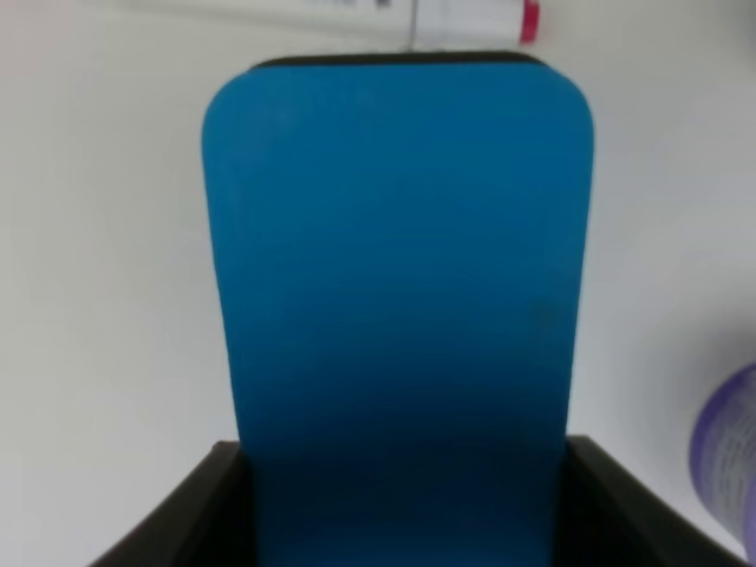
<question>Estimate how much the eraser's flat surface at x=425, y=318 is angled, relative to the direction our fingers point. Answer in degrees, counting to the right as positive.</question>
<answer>1</answer>
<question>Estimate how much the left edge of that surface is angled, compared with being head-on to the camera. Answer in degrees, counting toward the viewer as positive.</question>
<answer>4</answer>
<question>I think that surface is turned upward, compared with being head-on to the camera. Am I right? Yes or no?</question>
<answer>No.</answer>
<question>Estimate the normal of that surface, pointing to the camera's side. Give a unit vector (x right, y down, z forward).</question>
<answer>x=0.01, y=0.30, z=-0.95</answer>
